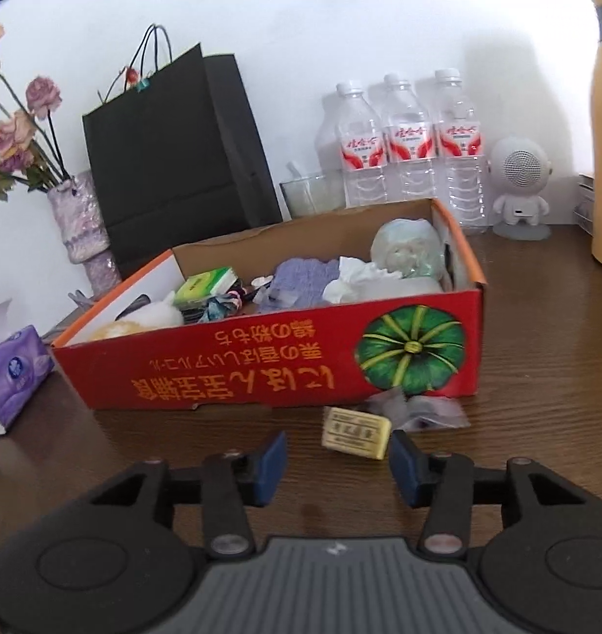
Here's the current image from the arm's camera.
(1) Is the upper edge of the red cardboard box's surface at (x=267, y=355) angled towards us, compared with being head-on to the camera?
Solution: Yes.
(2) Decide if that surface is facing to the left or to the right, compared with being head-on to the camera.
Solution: Left.
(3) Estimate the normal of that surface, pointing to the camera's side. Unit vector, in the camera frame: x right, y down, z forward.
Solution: x=-0.20, y=0.54, z=-0.82
